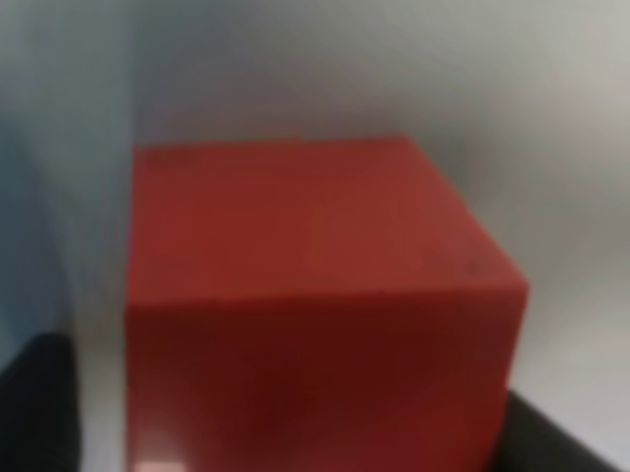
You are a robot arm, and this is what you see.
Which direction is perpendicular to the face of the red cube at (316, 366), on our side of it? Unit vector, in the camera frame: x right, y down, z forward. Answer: [0.19, 0.44, -0.88]
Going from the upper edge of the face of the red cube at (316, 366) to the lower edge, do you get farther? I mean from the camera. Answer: yes
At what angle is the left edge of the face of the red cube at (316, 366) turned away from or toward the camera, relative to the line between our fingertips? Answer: 5 degrees toward
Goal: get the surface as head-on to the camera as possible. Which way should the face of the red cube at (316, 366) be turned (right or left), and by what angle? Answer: turn it 13 degrees left
